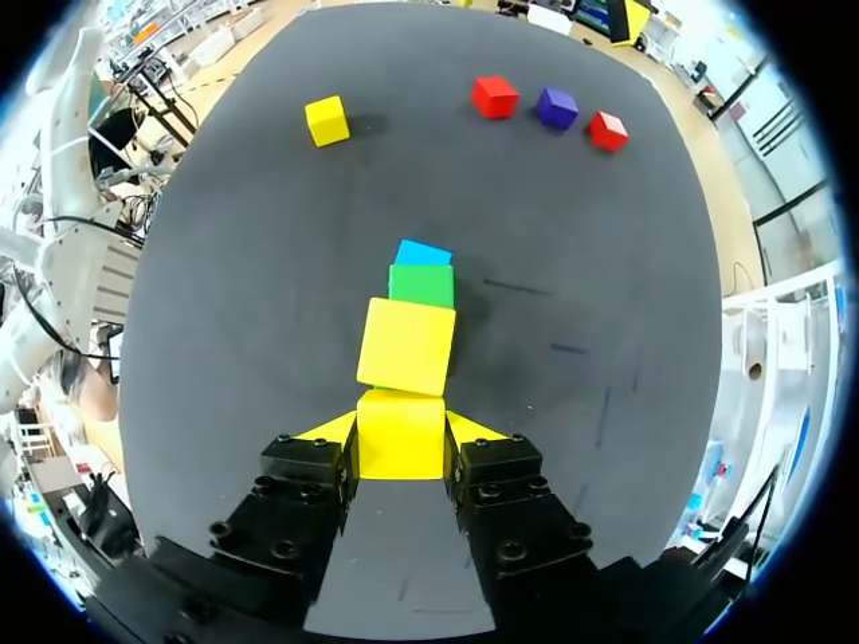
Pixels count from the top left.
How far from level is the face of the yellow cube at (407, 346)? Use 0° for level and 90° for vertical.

0°

